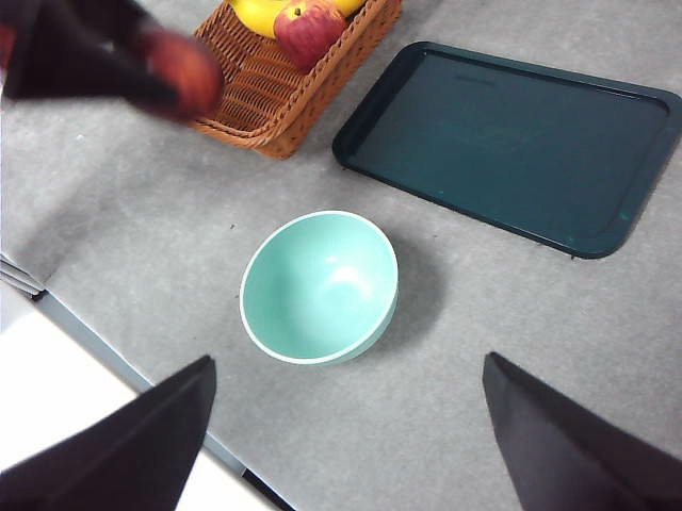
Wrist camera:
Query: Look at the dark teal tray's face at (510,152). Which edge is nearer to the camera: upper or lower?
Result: the lower edge
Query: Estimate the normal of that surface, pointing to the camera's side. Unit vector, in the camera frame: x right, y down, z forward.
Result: (-0.32, -0.46, -0.83)
